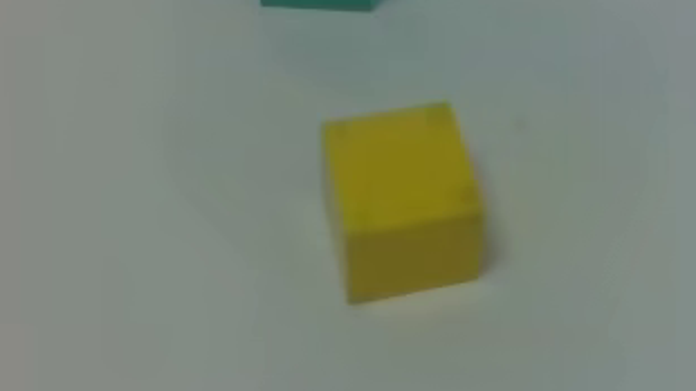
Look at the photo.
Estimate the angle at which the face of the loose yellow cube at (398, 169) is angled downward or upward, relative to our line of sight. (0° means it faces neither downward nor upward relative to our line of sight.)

36° upward

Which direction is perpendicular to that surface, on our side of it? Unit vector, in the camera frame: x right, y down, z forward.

[0.02, -0.58, -0.82]

